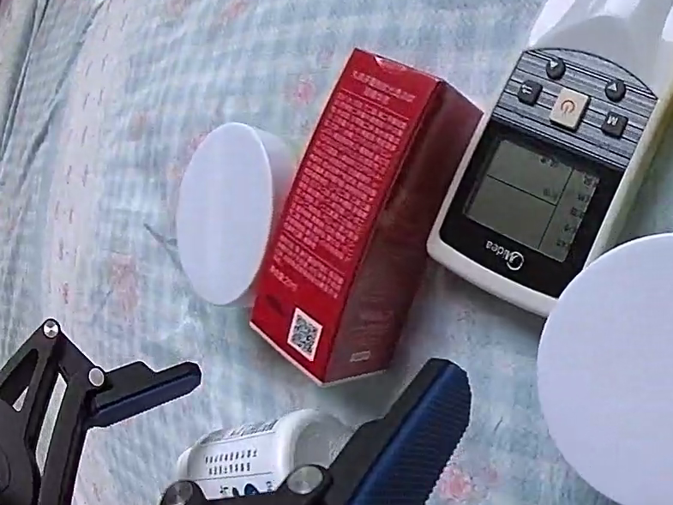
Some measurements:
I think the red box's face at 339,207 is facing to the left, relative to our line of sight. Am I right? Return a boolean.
true

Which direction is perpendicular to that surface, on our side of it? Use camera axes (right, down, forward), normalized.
(-0.62, -0.07, -0.78)

